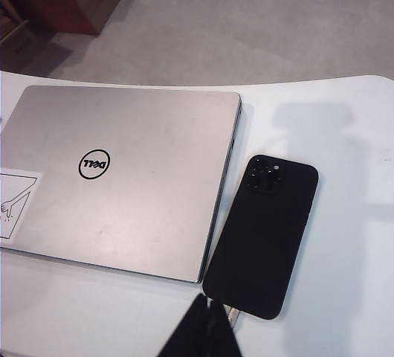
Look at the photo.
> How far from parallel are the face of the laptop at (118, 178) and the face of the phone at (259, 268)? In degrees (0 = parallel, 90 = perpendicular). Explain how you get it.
Normal (right, down, forward): [-0.30, -0.41, -0.86]
Other normal: [-0.28, -0.33, -0.90]
Result: 5°
